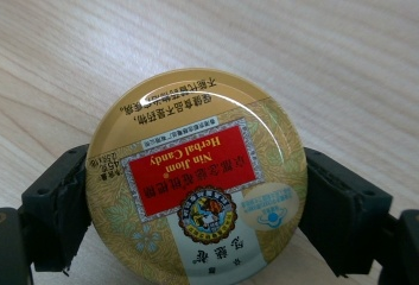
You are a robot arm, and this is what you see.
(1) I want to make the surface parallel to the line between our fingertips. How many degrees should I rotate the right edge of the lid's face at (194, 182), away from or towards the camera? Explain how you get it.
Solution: Normal (right, down, forward): [0.16, -0.01, -0.99]
Line between the fingertips: [0.99, 0.01, 0.17]
Result: Turn it away from the camera by 1 deg.
